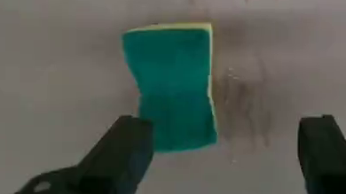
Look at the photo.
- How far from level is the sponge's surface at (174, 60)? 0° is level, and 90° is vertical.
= 3 degrees
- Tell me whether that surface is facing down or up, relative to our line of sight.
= Down
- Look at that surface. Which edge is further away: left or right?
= Left
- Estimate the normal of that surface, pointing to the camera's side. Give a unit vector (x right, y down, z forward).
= x=-0.18, y=0.43, z=-0.89
